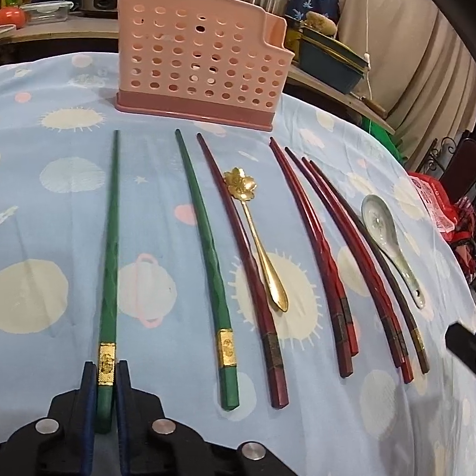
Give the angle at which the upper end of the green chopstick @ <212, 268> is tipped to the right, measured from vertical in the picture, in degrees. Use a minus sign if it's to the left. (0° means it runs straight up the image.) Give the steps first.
Ends: upper <176, 129>; lower <231, 410>
Result: -11
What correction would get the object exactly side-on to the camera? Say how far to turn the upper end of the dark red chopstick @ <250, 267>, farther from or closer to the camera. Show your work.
Ends: upper <197, 133>; lower <281, 408>
Axis, lower to upper (right, down, forward): [-0.25, -0.75, 0.61]
Result: turn it 41° closer to the camera
